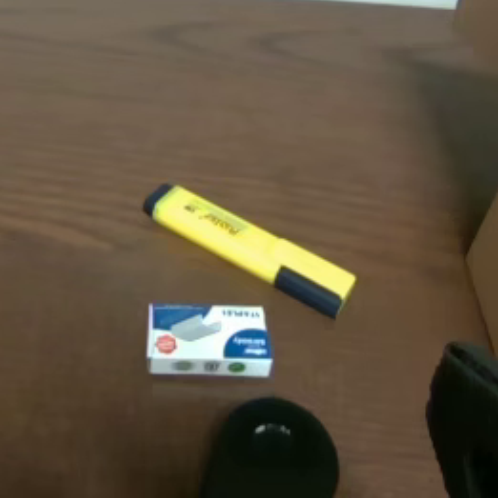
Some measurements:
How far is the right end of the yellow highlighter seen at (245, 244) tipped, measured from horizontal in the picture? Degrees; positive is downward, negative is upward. 28
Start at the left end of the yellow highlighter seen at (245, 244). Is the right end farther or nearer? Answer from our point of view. nearer
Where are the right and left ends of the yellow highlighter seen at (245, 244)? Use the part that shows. (347, 298) and (149, 193)
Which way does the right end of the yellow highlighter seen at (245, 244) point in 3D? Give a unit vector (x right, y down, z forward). [0.85, 0.45, -0.27]
